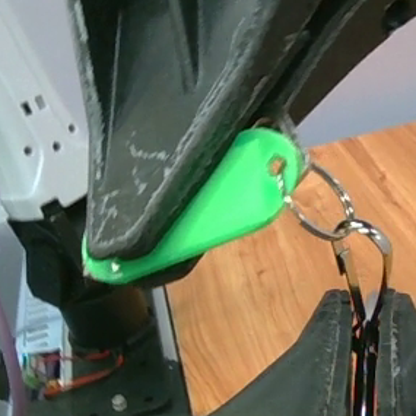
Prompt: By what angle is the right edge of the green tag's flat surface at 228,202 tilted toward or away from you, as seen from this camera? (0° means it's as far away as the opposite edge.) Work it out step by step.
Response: Normal (right, down, forward): (-0.51, -0.40, -0.76)
Result: Toward by 32°.

